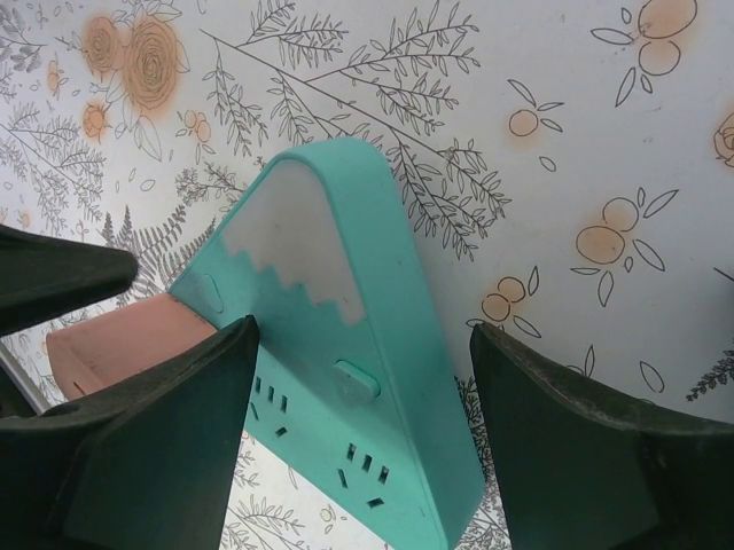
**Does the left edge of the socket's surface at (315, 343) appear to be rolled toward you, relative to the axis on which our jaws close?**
no

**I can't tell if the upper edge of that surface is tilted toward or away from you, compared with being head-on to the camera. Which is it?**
toward me

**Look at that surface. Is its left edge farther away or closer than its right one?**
farther away

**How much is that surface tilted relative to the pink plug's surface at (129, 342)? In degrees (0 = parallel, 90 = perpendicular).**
90 degrees

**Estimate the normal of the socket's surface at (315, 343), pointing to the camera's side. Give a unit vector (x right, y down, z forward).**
[-0.54, 0.32, -0.78]

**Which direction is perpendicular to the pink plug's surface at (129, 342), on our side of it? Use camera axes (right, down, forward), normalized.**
[0.23, -0.83, -0.50]

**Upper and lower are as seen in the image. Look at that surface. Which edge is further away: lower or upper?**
the upper edge

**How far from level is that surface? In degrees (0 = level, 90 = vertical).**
79 degrees

